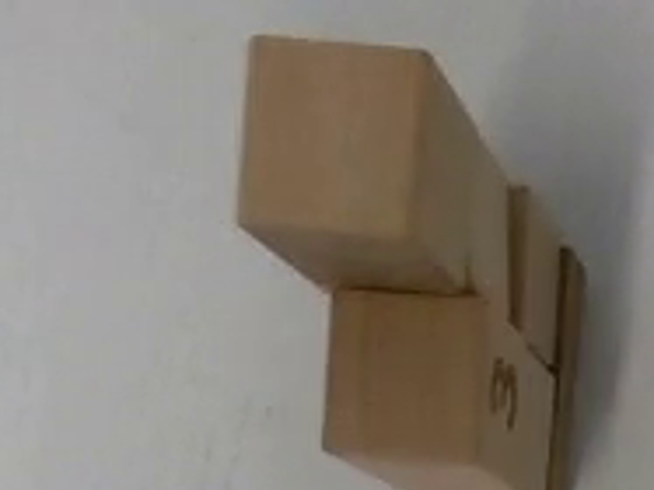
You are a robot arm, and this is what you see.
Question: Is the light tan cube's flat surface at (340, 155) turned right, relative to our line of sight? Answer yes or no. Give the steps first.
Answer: Normal (right, down, forward): (-0.36, -0.30, -0.88)
Result: No

